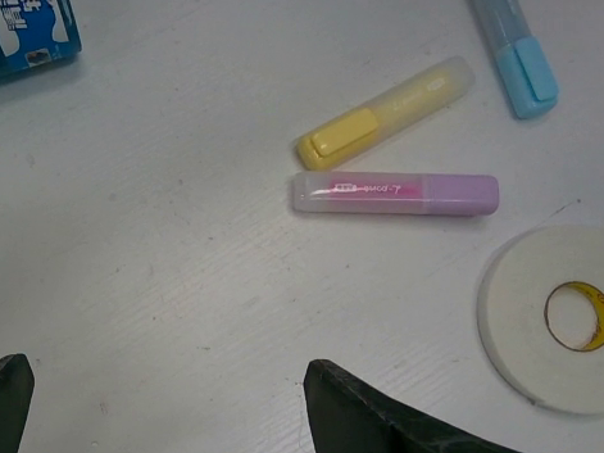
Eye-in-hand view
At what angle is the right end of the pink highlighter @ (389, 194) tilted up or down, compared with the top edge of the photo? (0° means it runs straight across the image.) Down by 1 deg.
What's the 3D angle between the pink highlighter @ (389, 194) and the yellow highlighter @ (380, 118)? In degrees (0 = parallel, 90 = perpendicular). 32 deg.
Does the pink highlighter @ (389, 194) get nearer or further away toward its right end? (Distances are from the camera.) Further away.
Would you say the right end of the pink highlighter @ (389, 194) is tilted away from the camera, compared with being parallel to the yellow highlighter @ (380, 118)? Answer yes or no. No.
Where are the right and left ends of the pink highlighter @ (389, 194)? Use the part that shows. (499, 196) and (292, 192)
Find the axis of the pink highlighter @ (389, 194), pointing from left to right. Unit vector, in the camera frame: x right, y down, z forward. x=0.98, y=0.03, z=0.20
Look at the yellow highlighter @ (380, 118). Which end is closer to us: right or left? Left.
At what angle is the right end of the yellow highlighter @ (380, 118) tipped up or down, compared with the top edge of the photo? Up by 28 deg.
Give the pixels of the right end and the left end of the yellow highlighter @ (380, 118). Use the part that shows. (471, 69) and (301, 159)
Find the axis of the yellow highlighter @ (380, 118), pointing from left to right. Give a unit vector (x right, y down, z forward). x=0.79, y=-0.44, z=0.42
